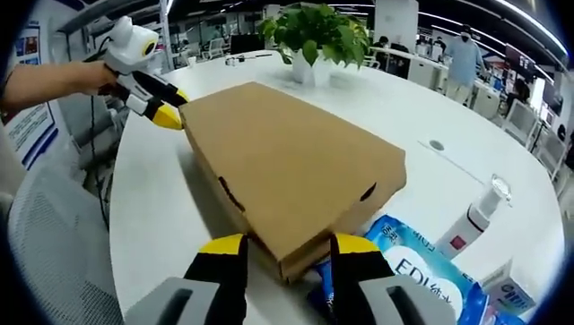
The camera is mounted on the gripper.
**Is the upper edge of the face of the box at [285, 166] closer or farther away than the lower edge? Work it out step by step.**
Normal (right, down, forward): x=-0.02, y=-0.76, z=-0.65
Result: Farther away.

